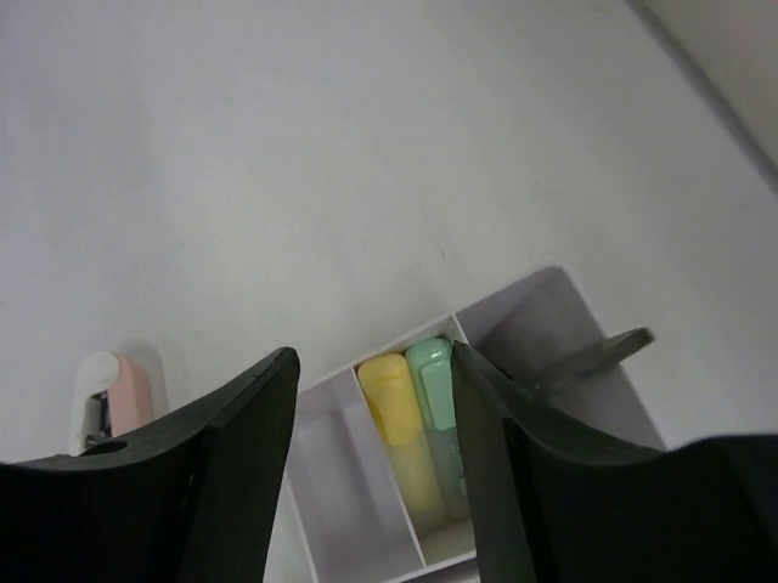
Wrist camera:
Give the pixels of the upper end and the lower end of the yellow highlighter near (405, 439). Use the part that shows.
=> (380, 357) and (433, 530)
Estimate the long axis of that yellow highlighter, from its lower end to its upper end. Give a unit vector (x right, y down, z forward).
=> (-0.25, -0.89, -0.38)
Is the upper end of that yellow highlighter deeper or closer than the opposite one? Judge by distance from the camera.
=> closer
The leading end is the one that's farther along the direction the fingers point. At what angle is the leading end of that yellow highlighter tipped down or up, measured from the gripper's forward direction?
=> up by 64 degrees
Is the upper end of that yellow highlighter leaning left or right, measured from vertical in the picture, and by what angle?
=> left by 17 degrees
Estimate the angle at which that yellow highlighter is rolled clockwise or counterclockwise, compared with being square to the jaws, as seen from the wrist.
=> counterclockwise by 15 degrees
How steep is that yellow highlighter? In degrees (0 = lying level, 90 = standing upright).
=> 44 degrees
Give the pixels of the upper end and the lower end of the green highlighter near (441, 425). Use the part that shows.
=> (424, 340) and (458, 519)
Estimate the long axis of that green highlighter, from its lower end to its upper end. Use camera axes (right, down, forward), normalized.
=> (-0.19, -0.88, -0.43)
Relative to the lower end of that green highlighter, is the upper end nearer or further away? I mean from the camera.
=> nearer
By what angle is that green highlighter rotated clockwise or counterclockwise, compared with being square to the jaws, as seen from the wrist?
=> counterclockwise by 11 degrees
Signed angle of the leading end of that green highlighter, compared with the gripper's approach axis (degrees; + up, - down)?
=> 66
